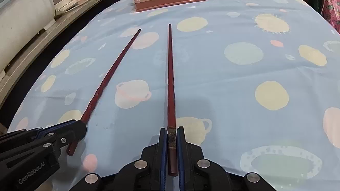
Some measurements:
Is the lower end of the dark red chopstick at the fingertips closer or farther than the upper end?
closer
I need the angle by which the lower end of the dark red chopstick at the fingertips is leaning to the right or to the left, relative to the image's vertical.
1 deg right
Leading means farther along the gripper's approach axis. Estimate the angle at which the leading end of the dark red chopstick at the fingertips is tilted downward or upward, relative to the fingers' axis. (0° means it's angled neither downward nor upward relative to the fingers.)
32 deg up
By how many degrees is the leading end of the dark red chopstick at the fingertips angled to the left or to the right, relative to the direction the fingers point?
2 deg left
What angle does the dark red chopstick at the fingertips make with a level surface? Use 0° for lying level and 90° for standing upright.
3 deg
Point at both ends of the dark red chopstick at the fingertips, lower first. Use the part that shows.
(173, 176) and (169, 23)
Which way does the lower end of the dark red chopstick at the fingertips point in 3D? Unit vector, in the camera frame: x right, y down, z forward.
(0.01, 0.74, -0.67)
